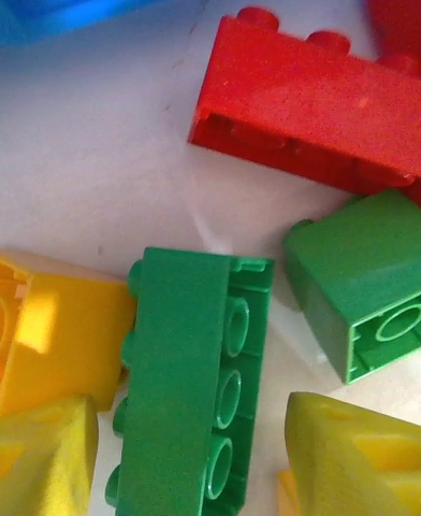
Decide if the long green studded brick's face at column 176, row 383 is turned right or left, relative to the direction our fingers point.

Left

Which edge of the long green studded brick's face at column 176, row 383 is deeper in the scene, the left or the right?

Left

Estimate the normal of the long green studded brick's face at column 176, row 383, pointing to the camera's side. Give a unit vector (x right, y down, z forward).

[-0.15, 0.00, -0.99]

